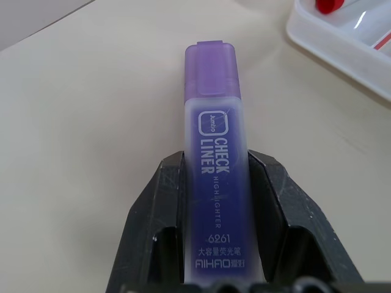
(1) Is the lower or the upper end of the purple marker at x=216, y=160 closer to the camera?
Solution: The lower end
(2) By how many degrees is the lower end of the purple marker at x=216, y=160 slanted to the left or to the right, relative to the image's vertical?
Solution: 3 degrees to the right
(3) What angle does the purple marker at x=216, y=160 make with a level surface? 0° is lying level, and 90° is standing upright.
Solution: 1 degree
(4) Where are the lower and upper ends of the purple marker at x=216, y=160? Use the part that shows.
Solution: x=223, y=285 and x=209, y=41
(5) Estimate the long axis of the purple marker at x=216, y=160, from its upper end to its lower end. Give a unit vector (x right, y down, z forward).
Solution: [0.02, 0.91, -0.41]
